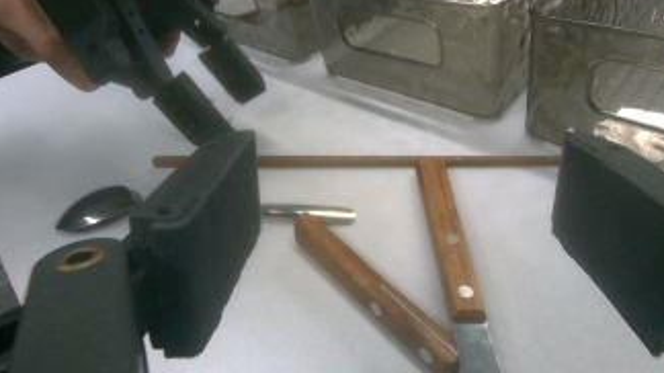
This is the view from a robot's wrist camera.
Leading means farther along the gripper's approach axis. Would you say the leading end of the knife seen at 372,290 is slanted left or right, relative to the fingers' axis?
Left.
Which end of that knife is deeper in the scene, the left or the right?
Left.
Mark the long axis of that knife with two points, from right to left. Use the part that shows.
458,368 and 294,219
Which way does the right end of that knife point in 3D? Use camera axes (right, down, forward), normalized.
x=0.61, y=0.46, z=-0.64
